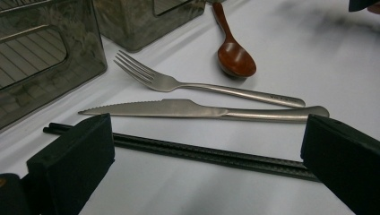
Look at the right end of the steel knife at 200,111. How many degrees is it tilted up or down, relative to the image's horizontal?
Down by 3°

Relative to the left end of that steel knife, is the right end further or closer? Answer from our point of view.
Further

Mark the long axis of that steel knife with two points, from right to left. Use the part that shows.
328,117 and 79,106

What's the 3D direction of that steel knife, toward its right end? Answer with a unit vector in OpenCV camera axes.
[1.00, 0.05, 0.08]

